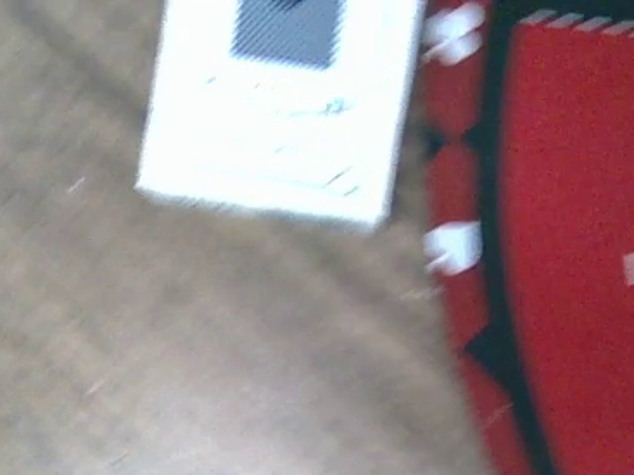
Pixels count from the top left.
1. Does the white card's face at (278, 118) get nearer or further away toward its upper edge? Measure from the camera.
further away
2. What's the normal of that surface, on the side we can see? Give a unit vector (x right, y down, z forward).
(-0.07, -0.18, -0.98)
